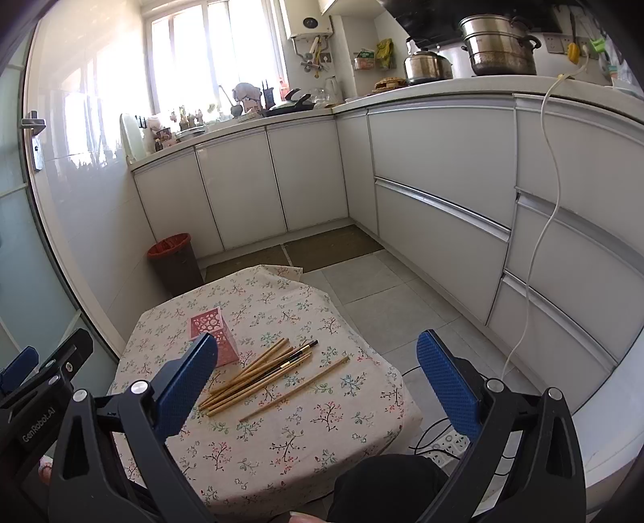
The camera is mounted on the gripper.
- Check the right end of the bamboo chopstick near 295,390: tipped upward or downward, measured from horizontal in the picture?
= upward
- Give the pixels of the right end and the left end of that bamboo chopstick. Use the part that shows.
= 348,356 and 239,421
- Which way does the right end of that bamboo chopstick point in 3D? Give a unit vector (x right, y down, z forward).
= (0.81, -0.40, 0.42)
